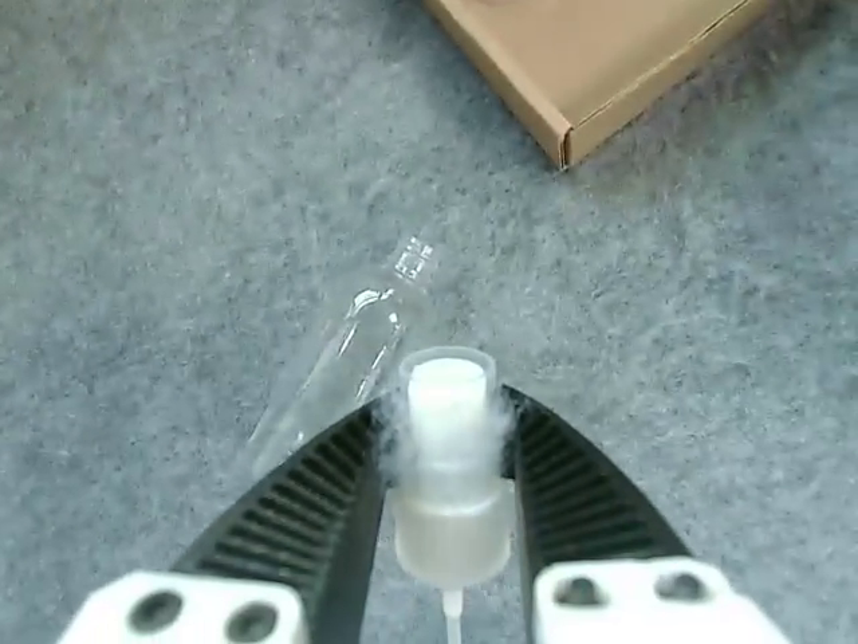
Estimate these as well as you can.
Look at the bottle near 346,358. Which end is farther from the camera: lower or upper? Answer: lower
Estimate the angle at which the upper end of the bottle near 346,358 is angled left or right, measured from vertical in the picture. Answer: 40° right
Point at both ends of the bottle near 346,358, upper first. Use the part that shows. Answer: 435,250 and 249,473
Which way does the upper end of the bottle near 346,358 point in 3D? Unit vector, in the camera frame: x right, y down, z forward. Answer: [0.64, -0.76, -0.12]
